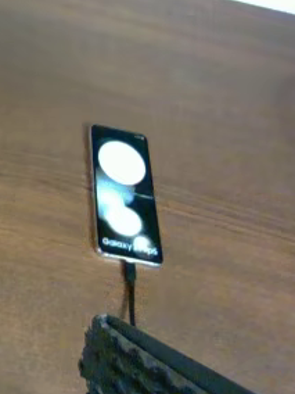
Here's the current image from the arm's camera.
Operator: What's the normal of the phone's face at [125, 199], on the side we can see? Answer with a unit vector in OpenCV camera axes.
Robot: (0.56, -0.43, -0.71)
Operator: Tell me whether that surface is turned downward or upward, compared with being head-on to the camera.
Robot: Upward.
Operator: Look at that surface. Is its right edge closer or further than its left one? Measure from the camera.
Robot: Further.
